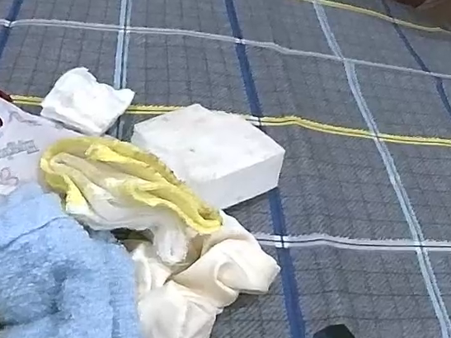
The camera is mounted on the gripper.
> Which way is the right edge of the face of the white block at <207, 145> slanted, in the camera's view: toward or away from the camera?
away
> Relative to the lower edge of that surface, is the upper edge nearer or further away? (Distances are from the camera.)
further away
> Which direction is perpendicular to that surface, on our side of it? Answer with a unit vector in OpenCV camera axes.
(0.13, -0.77, -0.62)
